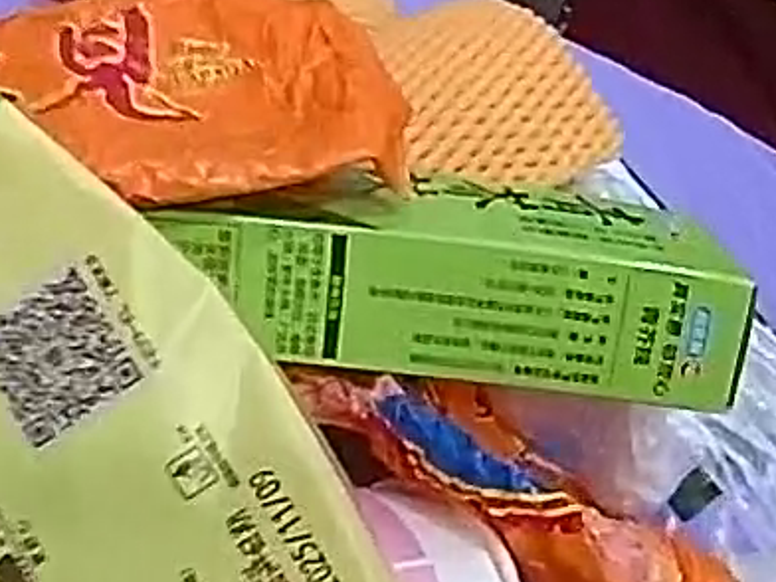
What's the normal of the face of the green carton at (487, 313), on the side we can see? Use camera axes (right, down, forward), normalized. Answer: [0.10, 0.30, -0.95]
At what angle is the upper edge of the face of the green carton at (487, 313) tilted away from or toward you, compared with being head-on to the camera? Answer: toward me by 18°
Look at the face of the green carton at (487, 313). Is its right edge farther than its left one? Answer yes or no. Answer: yes
